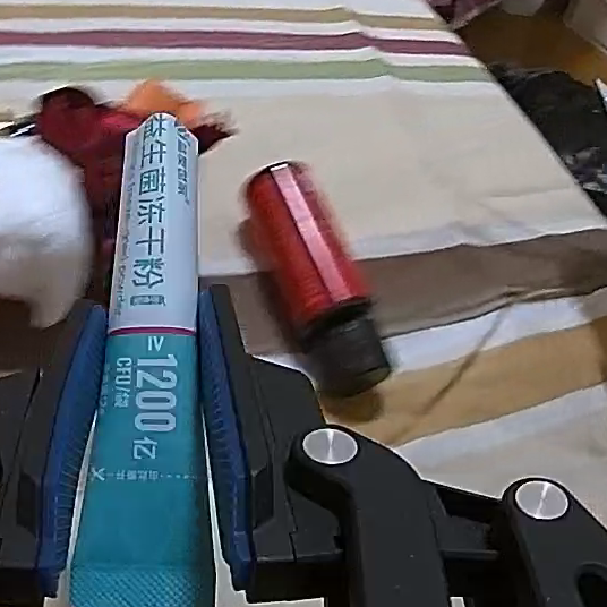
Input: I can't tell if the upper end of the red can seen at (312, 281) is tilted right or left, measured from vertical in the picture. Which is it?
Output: Left
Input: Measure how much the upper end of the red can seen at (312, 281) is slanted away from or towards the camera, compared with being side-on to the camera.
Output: 20° away from the camera
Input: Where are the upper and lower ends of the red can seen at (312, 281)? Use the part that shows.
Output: (263, 166) and (359, 396)
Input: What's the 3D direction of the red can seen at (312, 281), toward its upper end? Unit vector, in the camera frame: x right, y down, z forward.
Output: x=-0.36, y=-0.88, z=0.31
